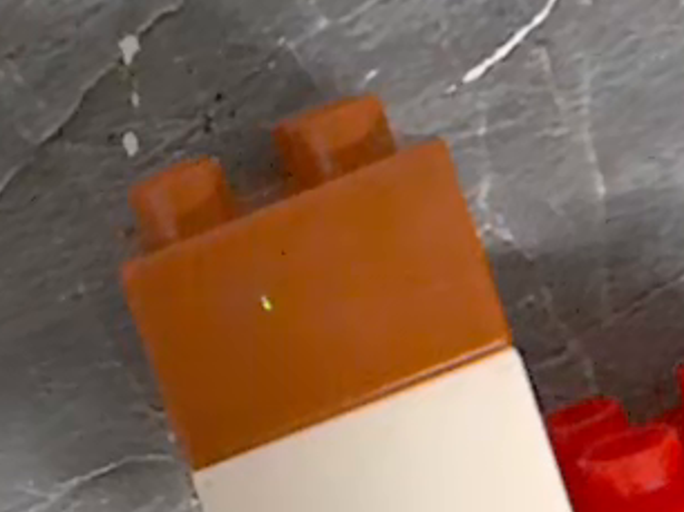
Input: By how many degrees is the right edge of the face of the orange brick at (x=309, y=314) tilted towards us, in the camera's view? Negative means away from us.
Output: -6
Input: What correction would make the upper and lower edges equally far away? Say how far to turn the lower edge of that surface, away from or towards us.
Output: Turn it 5° towards us
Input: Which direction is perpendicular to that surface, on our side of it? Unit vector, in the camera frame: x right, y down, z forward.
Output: x=0.13, y=0.06, z=-0.99
